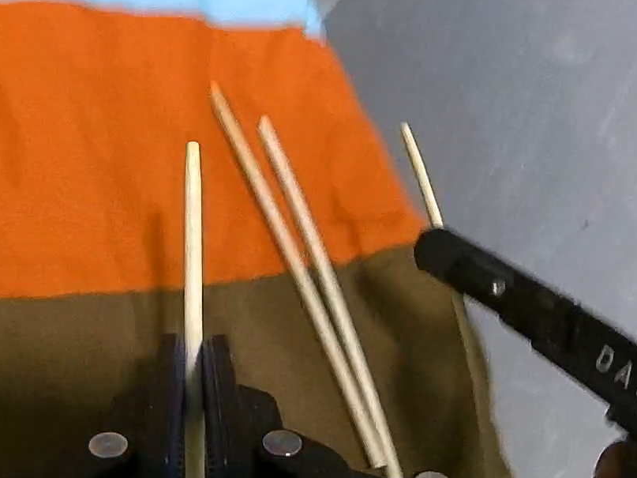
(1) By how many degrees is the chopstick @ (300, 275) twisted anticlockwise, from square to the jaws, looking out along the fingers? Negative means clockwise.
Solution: 25
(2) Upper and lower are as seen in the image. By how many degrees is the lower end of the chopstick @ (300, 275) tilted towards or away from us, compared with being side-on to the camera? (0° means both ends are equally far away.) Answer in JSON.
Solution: {"direction": "towards", "degrees": 16}
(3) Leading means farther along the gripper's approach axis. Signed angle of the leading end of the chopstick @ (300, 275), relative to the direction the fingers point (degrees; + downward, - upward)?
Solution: -50
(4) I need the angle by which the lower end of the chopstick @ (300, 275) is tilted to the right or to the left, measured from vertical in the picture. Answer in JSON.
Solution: {"direction": "right", "degrees": 24}
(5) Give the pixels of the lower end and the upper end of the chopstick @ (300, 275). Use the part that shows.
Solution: (380, 468) and (209, 84)
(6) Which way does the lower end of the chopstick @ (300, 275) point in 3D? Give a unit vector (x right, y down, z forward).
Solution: (0.42, 0.86, -0.27)
